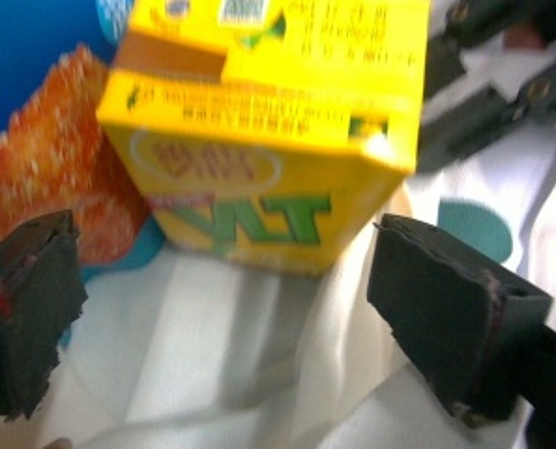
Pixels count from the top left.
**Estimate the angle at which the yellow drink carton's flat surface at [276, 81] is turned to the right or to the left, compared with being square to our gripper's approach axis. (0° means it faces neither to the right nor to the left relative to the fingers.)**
Left by 10 degrees

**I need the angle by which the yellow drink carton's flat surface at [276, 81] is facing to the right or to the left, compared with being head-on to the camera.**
Right by 3 degrees

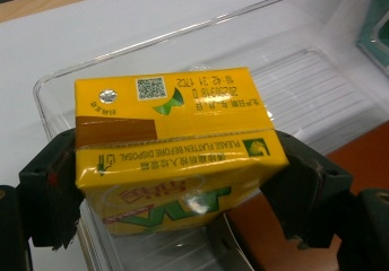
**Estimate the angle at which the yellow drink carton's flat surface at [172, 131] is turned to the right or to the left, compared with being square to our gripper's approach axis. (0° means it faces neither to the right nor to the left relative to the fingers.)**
Right by 3 degrees

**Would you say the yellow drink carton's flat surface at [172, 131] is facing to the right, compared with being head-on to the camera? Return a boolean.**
True

